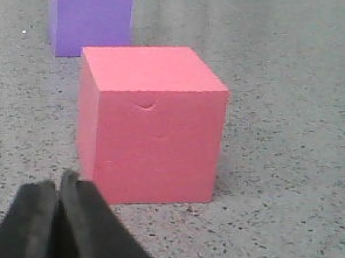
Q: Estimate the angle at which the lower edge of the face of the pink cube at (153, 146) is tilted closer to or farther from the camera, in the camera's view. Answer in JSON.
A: {"direction": "farther", "degrees": 31}
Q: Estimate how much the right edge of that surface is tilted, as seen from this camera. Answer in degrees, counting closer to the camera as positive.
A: -14
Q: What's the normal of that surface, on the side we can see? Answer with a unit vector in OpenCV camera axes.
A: x=0.24, y=0.48, z=-0.85
